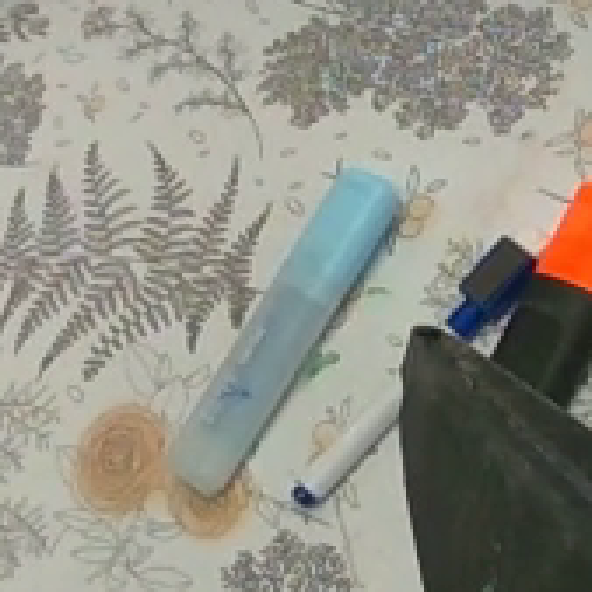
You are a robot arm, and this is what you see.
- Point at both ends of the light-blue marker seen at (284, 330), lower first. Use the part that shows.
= (186, 484) and (382, 177)
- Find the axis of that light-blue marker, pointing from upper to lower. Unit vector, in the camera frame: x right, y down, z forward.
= x=-0.54, y=0.84, z=-0.04
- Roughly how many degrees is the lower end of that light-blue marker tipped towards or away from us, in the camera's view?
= 1 degree towards
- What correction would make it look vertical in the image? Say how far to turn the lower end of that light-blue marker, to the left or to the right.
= turn it 33 degrees right
